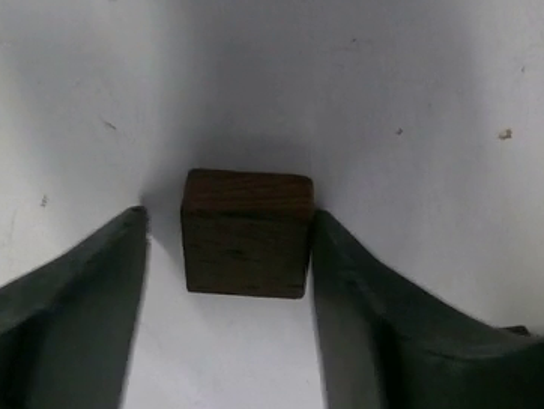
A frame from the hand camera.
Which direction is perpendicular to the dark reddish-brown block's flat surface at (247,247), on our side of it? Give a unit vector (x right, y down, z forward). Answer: (-0.07, 0.72, -0.69)
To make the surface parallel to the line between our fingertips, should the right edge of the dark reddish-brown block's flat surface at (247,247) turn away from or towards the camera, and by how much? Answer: Turn it 5° away from the camera
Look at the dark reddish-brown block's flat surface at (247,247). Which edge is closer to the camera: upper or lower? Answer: Upper
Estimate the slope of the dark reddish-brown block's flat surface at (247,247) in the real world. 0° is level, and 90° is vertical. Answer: 2°
